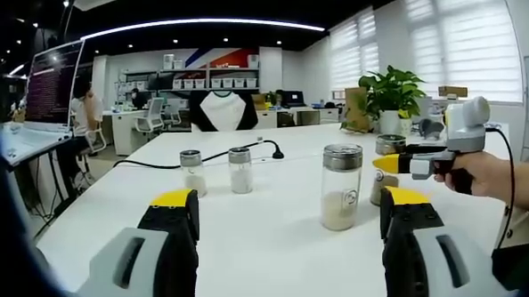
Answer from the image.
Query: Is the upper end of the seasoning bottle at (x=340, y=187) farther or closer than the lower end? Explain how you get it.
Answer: Ends: upper (x=342, y=144); lower (x=336, y=230)
Axis, lower to upper (right, down, forward): x=-0.04, y=-0.97, z=-0.23
Result: Closer
